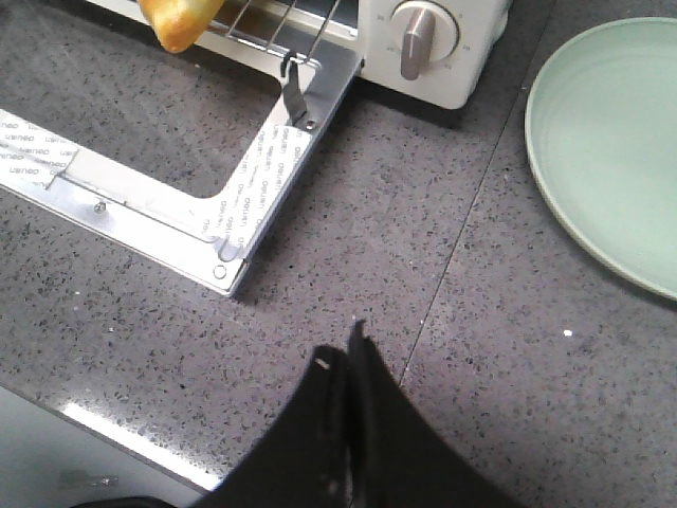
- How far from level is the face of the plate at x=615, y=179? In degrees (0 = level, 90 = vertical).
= 2°
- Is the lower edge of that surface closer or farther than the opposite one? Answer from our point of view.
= Closer
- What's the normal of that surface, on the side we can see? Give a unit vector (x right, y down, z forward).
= x=0.04, y=-0.38, z=-0.92
